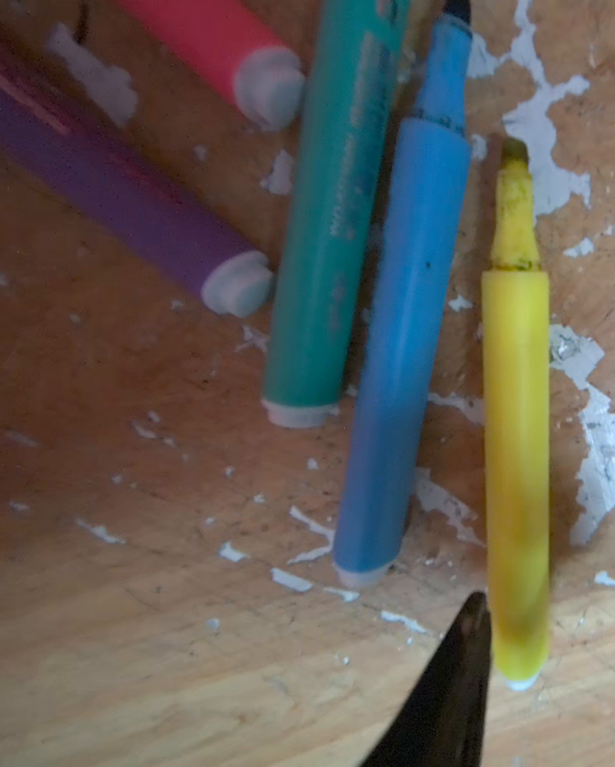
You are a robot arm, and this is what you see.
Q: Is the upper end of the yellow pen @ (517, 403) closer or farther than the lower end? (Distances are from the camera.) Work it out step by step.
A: Ends: upper (514, 139); lower (520, 690)
Axis, lower to upper (right, down, forward): [-0.09, -0.98, -0.17]
Result: closer
